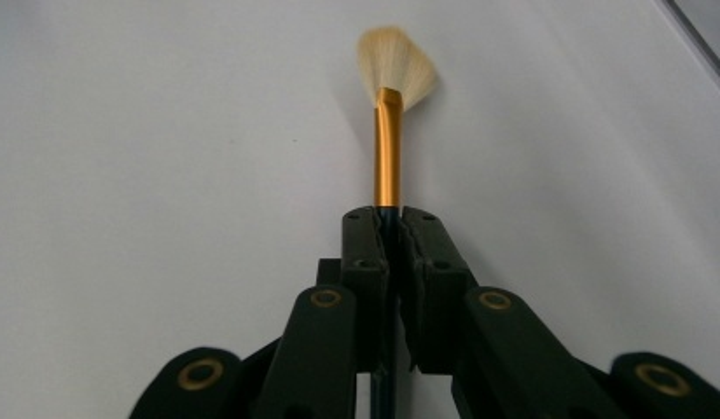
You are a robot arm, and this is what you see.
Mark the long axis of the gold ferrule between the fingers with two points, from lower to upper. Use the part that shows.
column 387, row 205 and column 388, row 88
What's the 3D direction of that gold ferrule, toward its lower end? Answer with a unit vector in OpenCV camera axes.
(-0.01, 1.00, 0.04)
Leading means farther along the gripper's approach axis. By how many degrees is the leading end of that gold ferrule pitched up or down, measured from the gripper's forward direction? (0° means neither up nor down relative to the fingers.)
Up by 74°.
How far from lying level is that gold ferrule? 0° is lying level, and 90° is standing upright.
15°.
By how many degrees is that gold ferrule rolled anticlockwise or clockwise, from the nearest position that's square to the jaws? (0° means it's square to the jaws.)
0°.
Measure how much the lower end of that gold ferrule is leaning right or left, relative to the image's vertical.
0°.
